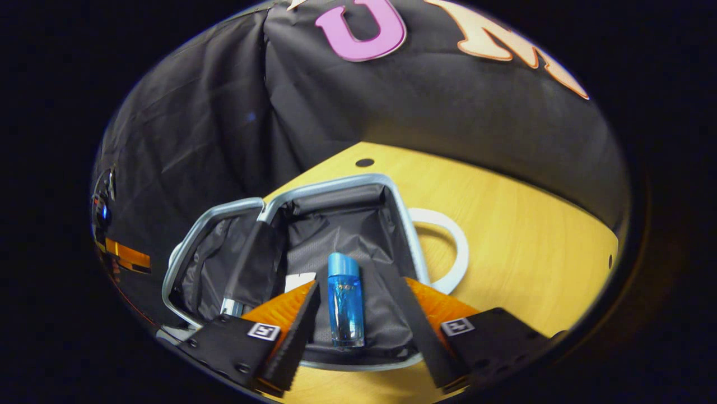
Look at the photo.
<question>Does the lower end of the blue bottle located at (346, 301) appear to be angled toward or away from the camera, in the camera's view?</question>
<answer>Toward</answer>
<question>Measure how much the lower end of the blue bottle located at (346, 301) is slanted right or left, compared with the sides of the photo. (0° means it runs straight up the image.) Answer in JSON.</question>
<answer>{"direction": "right", "degrees": 5}</answer>
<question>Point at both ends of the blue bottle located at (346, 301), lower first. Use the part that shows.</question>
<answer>(351, 348) and (342, 252)</answer>
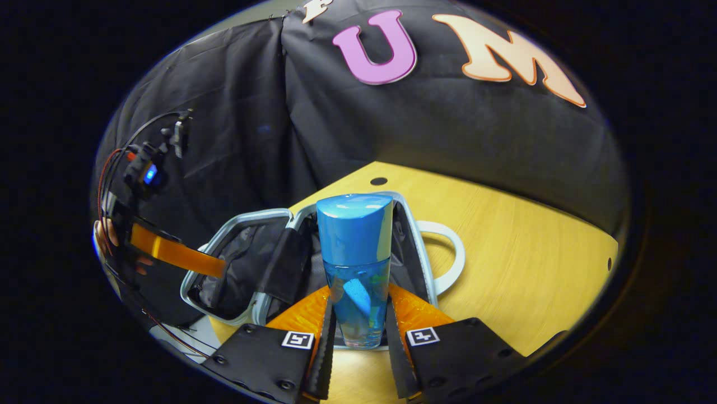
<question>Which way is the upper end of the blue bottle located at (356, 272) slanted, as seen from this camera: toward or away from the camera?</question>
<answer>Toward</answer>
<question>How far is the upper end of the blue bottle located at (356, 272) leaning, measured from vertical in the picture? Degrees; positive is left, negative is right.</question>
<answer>3</answer>
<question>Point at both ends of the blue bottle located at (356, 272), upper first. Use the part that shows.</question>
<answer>(353, 194) and (361, 349)</answer>
